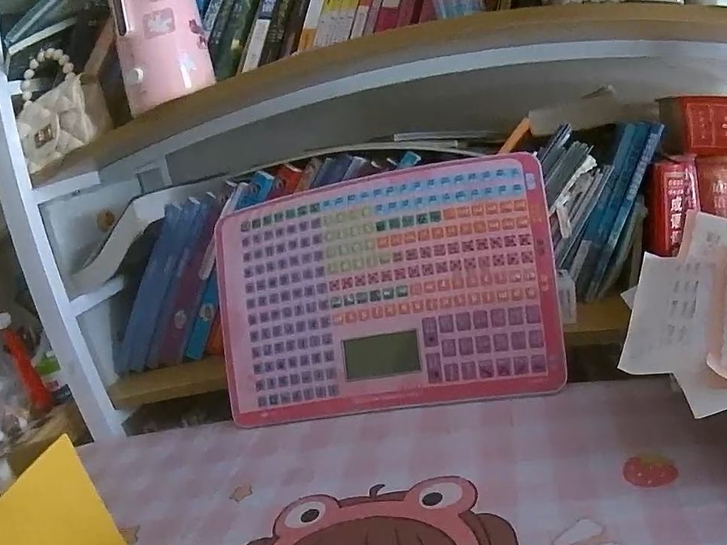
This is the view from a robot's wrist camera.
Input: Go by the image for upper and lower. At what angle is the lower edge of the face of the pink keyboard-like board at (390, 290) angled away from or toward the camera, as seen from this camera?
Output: toward the camera by 8 degrees
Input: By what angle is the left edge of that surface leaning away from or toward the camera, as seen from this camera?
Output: away from the camera by 15 degrees
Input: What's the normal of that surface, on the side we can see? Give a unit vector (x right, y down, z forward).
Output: x=-0.31, y=-0.16, z=-0.94
